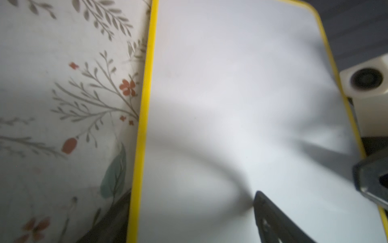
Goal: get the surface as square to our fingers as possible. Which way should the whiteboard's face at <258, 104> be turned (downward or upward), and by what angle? Turn it 41 degrees down
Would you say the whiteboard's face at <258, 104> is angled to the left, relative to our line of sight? No
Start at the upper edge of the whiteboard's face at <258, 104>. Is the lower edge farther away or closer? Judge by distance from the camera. Closer
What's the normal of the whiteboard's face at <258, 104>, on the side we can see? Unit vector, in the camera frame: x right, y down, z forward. x=0.16, y=-0.24, z=-0.96
